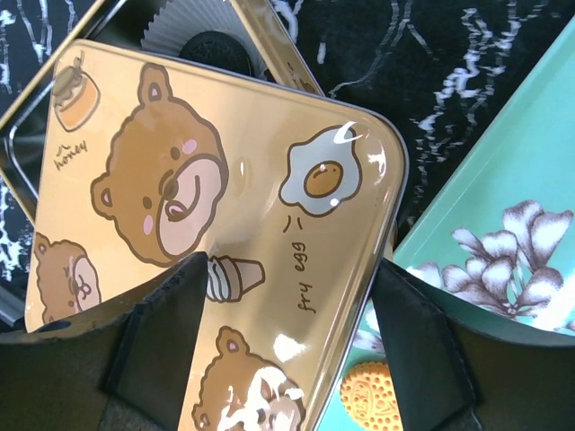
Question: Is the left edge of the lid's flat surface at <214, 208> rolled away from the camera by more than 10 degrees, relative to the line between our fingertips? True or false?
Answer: True.

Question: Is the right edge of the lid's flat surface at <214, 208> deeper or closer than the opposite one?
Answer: Closer.

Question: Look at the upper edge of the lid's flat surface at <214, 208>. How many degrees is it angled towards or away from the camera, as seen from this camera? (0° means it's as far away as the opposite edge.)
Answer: 4 degrees towards.

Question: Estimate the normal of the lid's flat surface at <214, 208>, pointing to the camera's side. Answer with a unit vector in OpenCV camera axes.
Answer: [-0.43, 0.07, -0.90]

